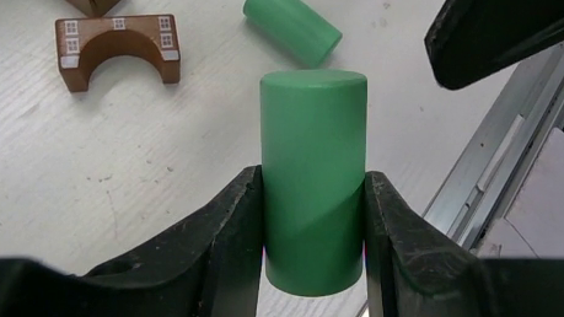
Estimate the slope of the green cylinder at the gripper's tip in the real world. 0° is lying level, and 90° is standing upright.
29 deg
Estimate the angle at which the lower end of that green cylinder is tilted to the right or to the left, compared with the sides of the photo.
To the right by 1 deg
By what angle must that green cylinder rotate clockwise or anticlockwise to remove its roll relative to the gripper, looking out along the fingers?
0 deg
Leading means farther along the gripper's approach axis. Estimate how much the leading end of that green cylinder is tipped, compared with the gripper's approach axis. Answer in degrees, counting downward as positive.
-51
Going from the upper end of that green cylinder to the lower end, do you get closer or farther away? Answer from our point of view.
Farther away
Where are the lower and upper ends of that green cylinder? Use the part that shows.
x=315, y=295 and x=311, y=70
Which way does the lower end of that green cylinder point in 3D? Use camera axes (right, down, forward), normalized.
x=0.03, y=0.97, z=0.26
